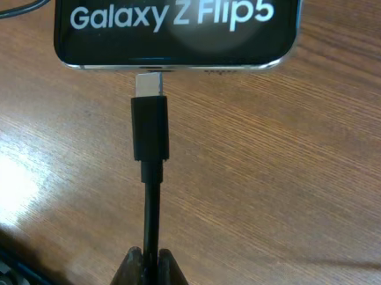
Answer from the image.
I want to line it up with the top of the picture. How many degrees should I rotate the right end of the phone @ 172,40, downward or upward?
Turn it downward by 1 deg.
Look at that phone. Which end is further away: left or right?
The left end.
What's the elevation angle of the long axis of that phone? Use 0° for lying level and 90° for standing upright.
3 deg.
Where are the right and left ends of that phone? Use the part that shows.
296,39 and 54,41
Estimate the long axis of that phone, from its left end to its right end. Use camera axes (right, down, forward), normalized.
(0.99, 0.09, -0.14)
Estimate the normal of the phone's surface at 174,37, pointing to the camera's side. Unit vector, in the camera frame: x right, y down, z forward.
(-0.15, 0.01, -0.99)
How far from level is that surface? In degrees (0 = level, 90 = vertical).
5 deg.
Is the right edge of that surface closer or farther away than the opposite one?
Closer.
